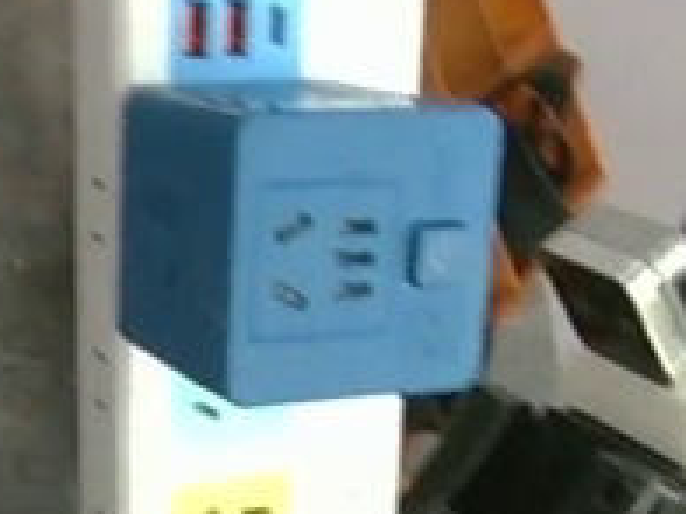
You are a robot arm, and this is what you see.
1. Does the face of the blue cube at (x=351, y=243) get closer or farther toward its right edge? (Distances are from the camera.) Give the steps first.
Normal (right, down, forward): [0.45, 0.18, -0.87]
Result: Farther.
